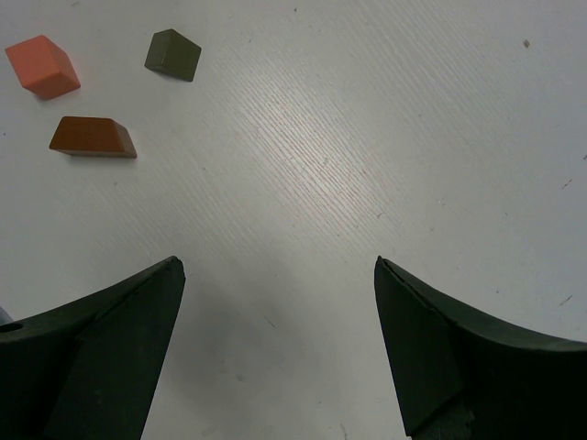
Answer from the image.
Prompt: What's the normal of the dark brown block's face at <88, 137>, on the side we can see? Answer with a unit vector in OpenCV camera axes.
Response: x=0.08, y=0.02, z=-1.00

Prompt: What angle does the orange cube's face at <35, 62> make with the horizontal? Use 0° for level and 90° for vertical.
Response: 1 degree

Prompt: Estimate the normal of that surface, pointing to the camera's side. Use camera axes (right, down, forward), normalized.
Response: x=0.08, y=0.02, z=-1.00

